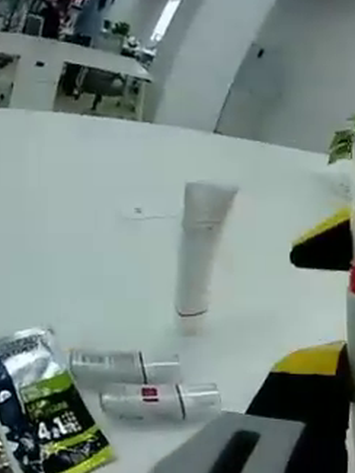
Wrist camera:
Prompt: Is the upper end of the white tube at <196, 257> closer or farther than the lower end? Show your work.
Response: Ends: upper <210, 180>; lower <191, 334>
Axis, lower to upper (right, down, forward): (0.12, -0.86, -0.50)
Result: Closer

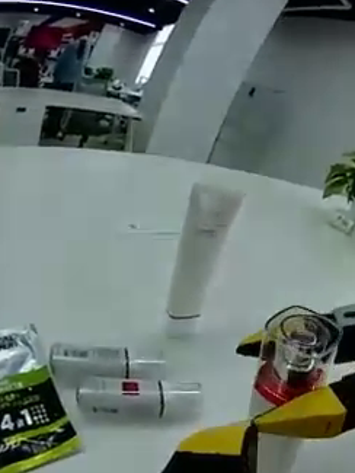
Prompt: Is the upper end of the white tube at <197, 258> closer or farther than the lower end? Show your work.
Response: Ends: upper <220, 186>; lower <178, 333>
Axis, lower to upper (right, down, forward): (0.23, -0.89, -0.39)
Result: Closer

